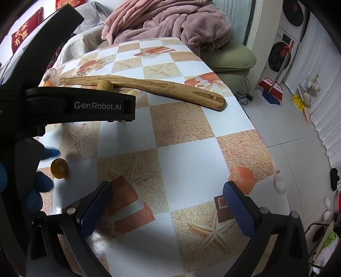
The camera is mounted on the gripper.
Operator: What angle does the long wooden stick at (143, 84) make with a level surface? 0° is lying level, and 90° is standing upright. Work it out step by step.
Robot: Ends: right (226, 104); left (59, 81)
Axis, left to right (right, down, forward): (0.93, 0.30, -0.21)
Up: (0.02, -0.57, -0.82)
Result: 1°
